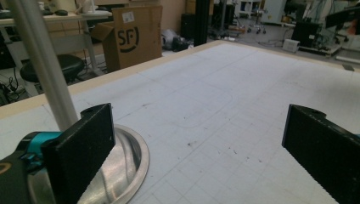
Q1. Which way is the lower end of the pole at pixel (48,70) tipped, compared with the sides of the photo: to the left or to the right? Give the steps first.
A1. Ends: lower (69,128); upper (22,0)
Result: To the right.

